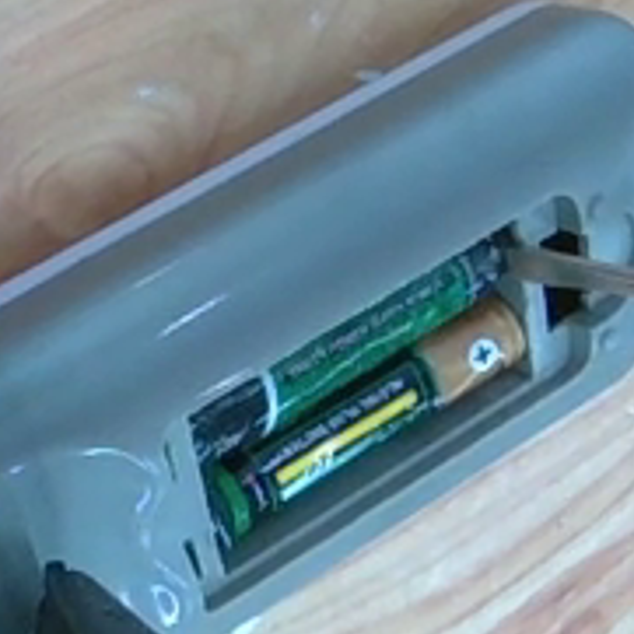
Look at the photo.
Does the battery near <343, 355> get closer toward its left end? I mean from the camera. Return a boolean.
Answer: true
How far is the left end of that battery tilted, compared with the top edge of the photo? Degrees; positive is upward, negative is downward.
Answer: -32
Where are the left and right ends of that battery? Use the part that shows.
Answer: <193, 447> and <503, 256>
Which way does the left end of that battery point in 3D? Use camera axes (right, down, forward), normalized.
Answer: (-0.72, 0.45, -0.52)
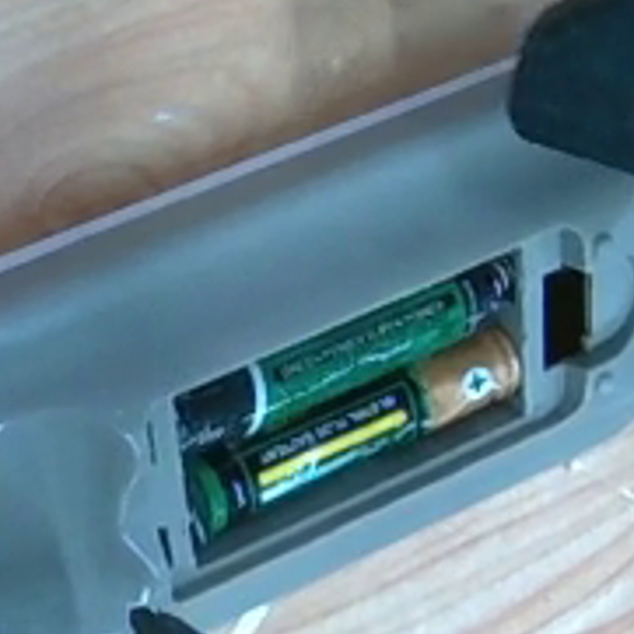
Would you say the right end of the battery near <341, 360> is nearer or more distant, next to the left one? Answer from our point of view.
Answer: more distant
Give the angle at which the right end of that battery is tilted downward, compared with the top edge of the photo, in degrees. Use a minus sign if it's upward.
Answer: -25
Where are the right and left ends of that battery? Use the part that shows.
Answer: <520, 278> and <175, 436>
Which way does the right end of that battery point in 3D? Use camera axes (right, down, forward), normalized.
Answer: (0.77, -0.35, 0.54)
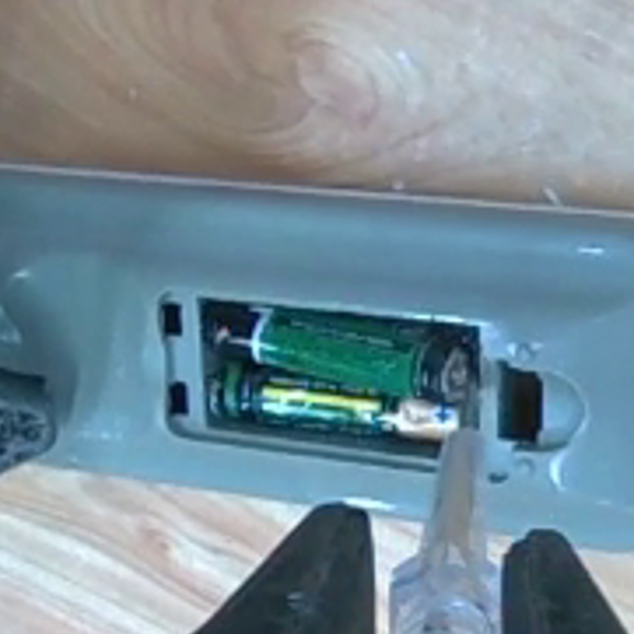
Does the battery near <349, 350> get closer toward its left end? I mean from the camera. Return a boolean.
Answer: false
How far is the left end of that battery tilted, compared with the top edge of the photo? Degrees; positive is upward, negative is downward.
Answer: 9
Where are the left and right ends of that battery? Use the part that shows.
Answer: <220, 331> and <476, 370>
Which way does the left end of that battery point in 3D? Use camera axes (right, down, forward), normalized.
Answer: (-0.90, -0.13, 0.41)
